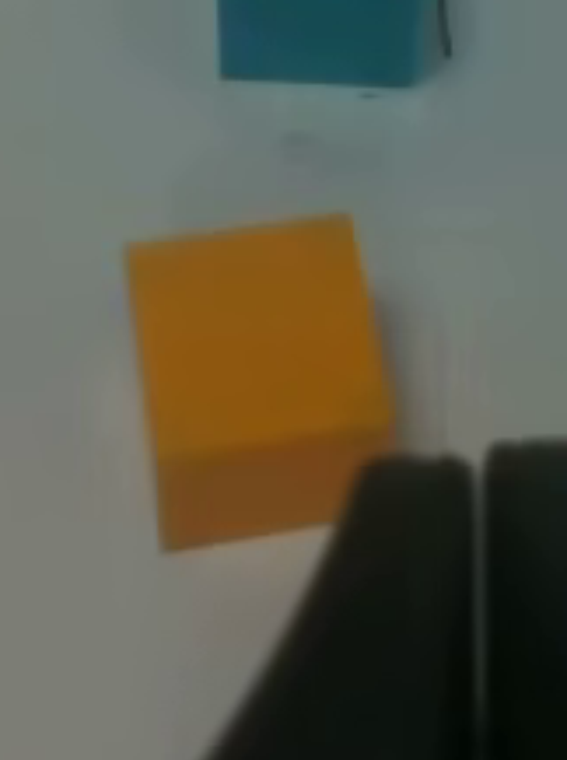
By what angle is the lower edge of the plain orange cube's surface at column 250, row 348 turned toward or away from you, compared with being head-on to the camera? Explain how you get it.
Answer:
Normal (right, down, forward): (0.06, -0.44, -0.90)
Result: Toward me by 27°.
